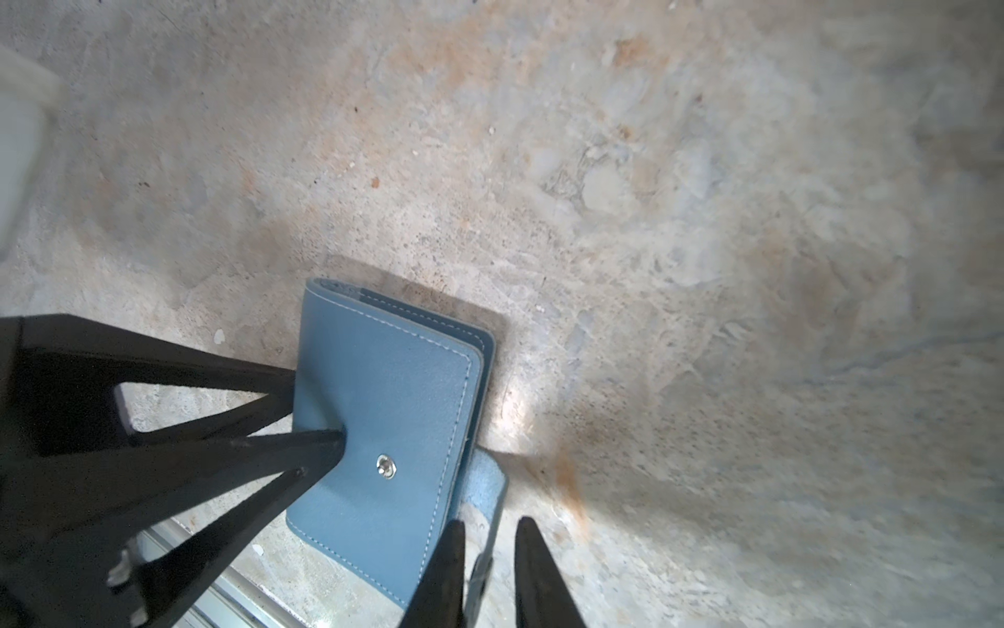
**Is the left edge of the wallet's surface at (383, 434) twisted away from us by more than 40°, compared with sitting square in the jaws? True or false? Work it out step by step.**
Normal (right, down, forward): (-0.34, 0.09, -0.94)
Line between the fingertips: (1.00, 0.00, 0.06)
Result: False

